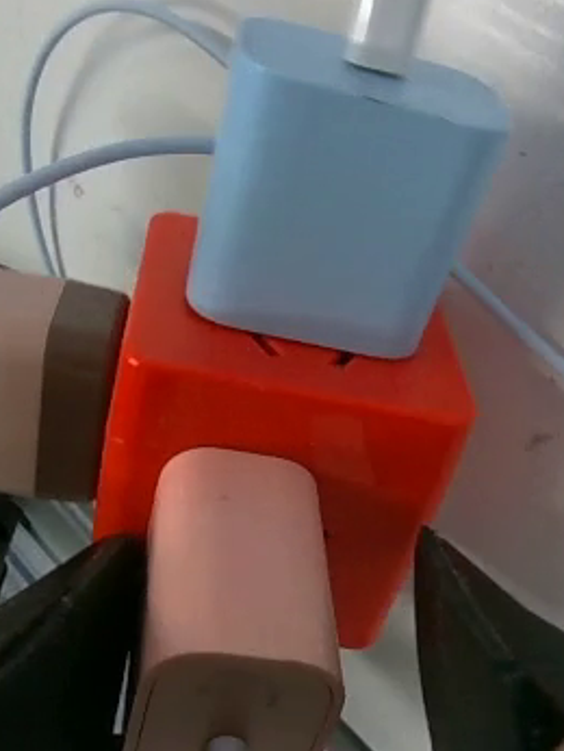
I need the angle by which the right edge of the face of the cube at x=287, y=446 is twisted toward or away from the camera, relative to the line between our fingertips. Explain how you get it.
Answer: Normal (right, down, forward): x=-0.02, y=0.46, z=-0.89
Line between the fingertips: x=1.00, y=0.00, z=-0.04
Result: Away by 1 degree
